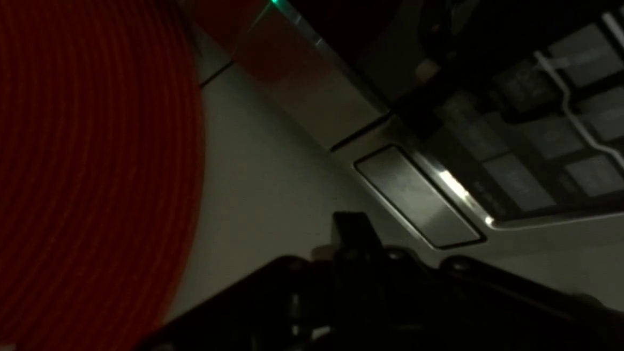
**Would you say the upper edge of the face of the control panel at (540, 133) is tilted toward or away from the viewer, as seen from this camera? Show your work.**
Normal (right, down, forward): [-0.44, 0.66, -0.61]
Result: toward

